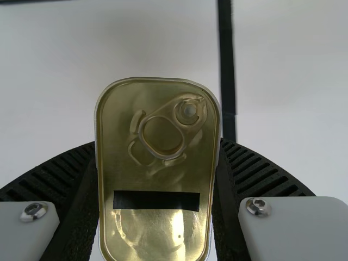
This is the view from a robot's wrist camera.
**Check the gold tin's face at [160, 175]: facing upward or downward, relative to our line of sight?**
Down.

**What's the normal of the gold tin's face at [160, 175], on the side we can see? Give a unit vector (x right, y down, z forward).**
[0.04, 0.13, -0.99]

